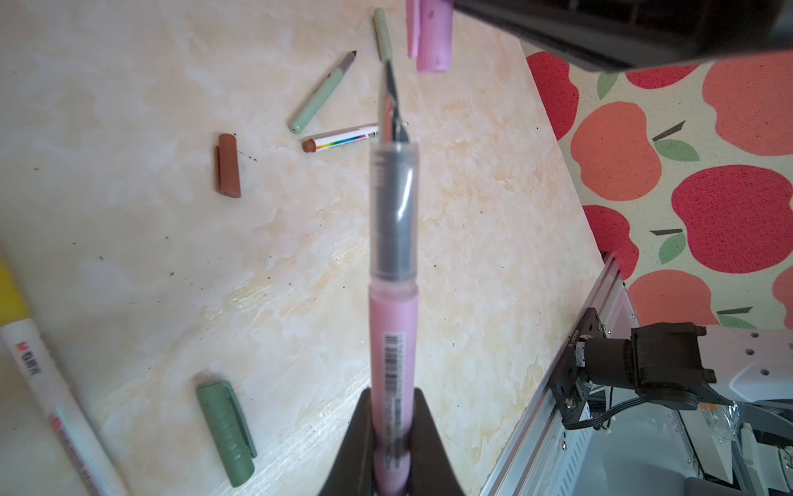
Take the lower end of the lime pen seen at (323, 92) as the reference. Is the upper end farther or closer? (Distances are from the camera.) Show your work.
Ends: upper (355, 50); lower (292, 132)
Axis, lower to upper (right, down, forward): [0.36, -0.82, 0.45]
Result: farther
